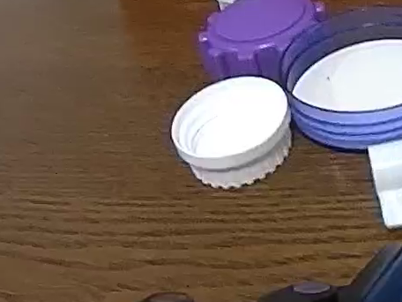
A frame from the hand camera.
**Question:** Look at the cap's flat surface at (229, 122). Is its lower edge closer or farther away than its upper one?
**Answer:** Closer.

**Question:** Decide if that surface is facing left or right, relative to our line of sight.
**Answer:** Left.

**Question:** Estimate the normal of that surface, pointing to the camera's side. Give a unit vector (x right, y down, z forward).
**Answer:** (-0.30, -0.70, -0.65)

